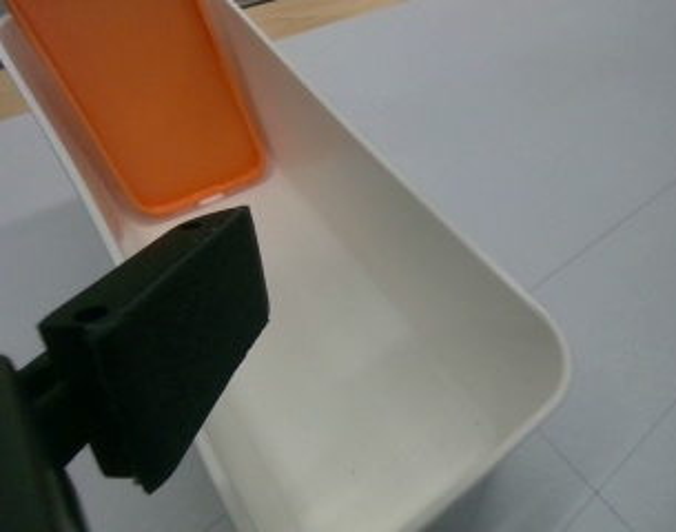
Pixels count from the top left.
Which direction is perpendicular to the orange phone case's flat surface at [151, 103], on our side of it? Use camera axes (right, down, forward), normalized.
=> (0.37, 0.37, -0.85)
